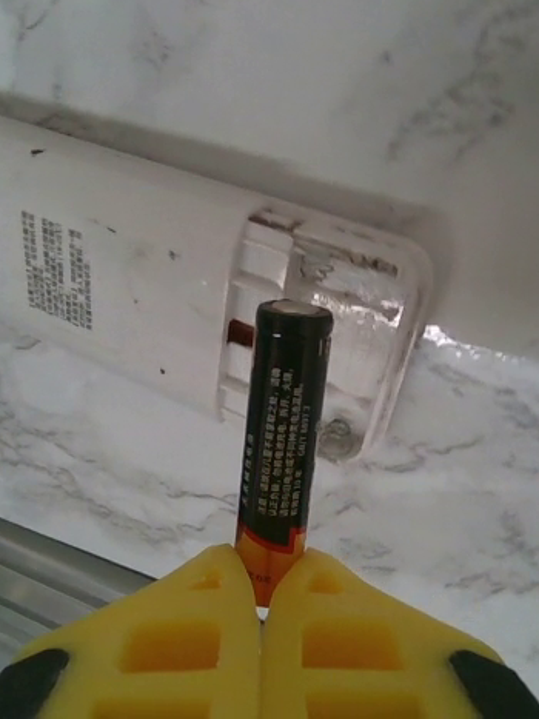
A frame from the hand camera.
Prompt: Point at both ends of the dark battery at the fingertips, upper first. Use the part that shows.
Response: (297, 300) and (260, 605)

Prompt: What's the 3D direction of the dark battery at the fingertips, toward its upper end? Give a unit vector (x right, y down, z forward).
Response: [0.11, -0.96, -0.26]

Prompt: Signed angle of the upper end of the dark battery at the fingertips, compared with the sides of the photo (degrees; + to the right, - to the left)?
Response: 7

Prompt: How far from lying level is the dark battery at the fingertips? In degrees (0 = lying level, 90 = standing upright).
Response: 14 degrees.

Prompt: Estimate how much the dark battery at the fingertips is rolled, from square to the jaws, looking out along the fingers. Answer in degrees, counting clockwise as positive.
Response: 6

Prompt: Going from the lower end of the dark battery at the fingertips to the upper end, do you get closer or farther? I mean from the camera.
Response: Closer.

